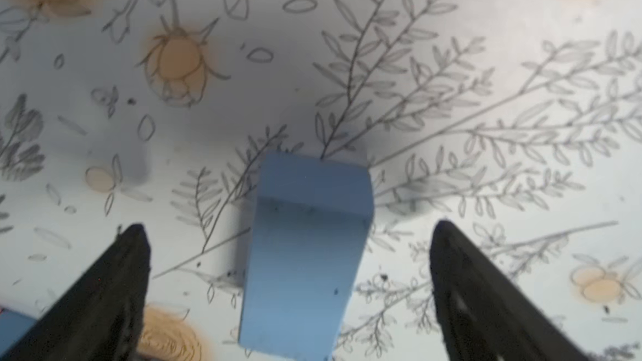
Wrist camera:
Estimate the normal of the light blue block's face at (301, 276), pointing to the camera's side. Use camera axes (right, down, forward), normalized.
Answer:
[-0.04, 0.69, -0.72]
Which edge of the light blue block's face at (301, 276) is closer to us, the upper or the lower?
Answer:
the upper edge
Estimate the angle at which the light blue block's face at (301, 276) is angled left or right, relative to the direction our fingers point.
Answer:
left by 7 degrees
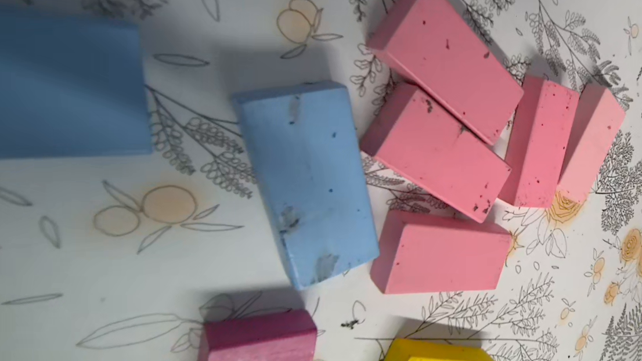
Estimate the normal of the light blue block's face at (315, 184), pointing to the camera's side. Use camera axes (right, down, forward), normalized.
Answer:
[0.27, 0.29, -0.92]
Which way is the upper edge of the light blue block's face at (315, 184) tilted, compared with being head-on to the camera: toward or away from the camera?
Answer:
toward the camera
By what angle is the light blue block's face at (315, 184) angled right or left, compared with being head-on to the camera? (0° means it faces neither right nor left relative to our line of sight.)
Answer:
right by 16 degrees
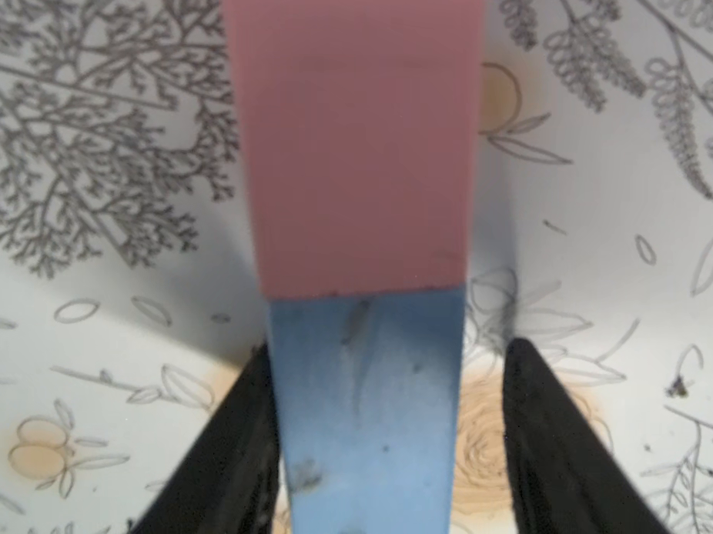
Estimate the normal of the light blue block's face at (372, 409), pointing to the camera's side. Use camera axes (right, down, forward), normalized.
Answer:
[0.04, 0.67, -0.74]
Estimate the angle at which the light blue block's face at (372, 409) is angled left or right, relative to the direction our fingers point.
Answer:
right by 5 degrees
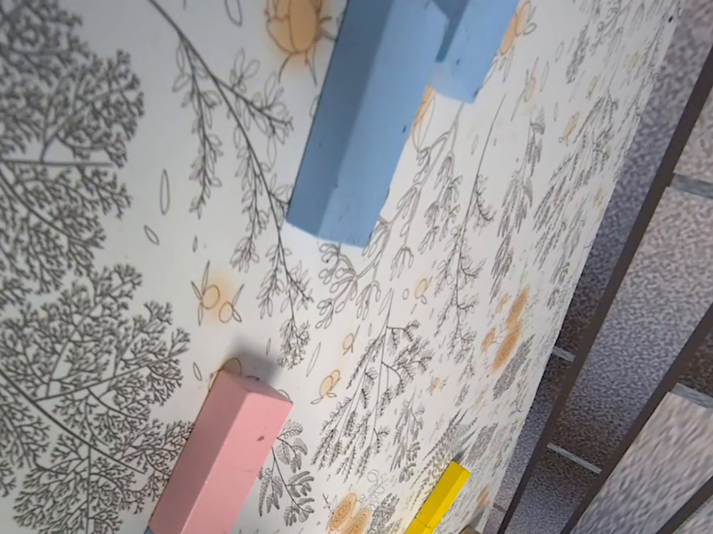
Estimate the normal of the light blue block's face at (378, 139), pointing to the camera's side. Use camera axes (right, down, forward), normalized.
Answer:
[0.77, 0.35, -0.53]
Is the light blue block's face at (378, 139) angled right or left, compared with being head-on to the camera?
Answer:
right
